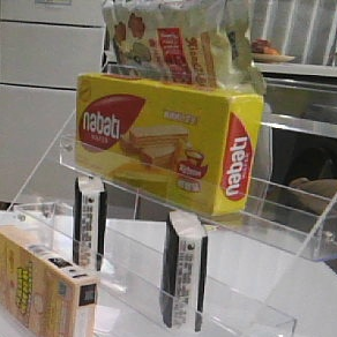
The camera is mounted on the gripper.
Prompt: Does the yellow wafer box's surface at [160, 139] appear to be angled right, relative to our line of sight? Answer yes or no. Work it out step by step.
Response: Normal (right, down, forward): x=-0.73, y=0.08, z=-0.68
Result: no

